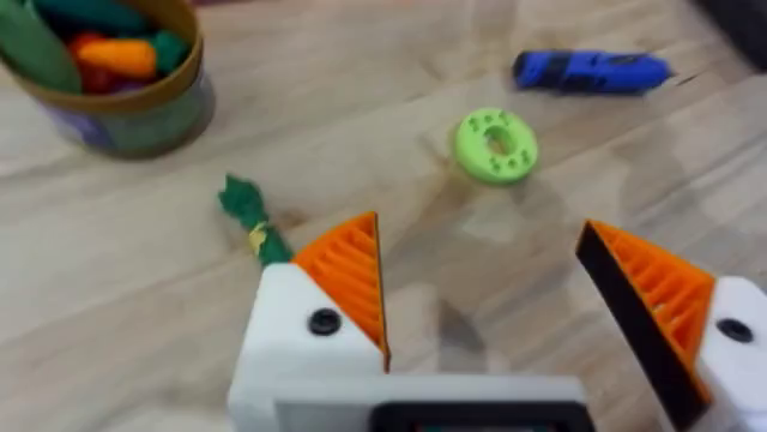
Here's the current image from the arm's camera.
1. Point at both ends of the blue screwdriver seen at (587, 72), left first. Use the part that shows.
(513, 67) and (672, 77)
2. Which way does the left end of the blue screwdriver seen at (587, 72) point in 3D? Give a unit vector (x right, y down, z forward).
(-0.97, 0.02, -0.23)
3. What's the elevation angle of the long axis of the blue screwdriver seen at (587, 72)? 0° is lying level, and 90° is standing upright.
1°
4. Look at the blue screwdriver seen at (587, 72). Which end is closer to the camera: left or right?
left
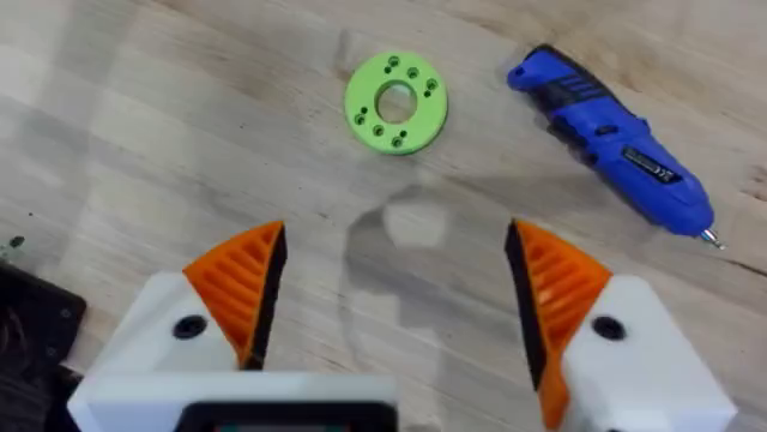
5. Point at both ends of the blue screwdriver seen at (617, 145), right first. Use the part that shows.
(721, 249) and (525, 54)
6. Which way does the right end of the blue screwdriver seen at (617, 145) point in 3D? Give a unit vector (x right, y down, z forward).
(0.69, 0.72, -0.05)
